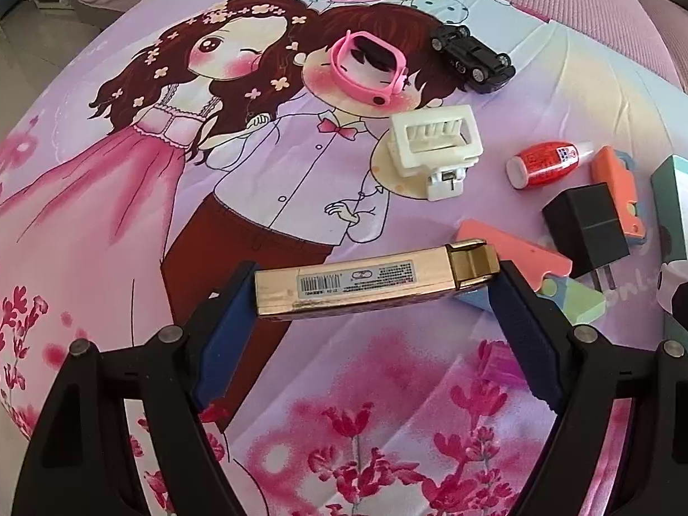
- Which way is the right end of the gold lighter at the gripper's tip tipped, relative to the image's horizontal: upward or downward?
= Up
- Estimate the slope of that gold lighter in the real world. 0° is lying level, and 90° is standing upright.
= 4 deg
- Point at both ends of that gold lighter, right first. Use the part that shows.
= (498, 258) and (256, 300)
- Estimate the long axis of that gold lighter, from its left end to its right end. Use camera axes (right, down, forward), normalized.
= x=0.99, y=-0.16, z=-0.02
